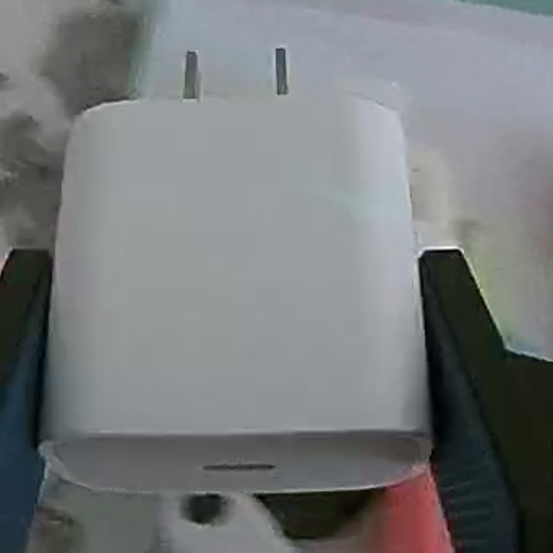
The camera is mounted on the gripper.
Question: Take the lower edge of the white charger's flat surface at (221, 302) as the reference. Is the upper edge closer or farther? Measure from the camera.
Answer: farther

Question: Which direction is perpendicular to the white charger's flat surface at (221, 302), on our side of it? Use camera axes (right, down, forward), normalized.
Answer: [0.02, -0.38, -0.92]

